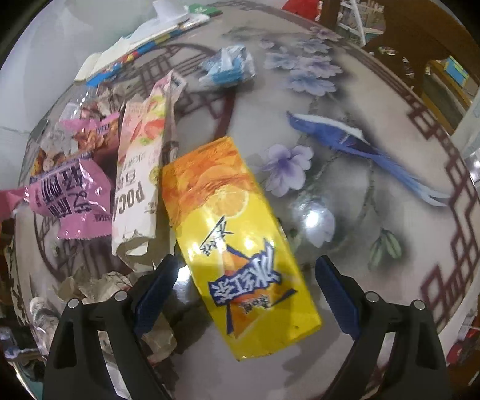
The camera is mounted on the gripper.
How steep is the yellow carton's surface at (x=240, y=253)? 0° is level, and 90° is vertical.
3°.
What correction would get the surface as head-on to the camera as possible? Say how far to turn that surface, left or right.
Turn it 7° right.
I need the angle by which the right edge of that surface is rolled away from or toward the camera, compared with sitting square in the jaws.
6° toward.
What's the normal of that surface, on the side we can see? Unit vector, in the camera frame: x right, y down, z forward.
(-0.13, -0.24, -0.96)
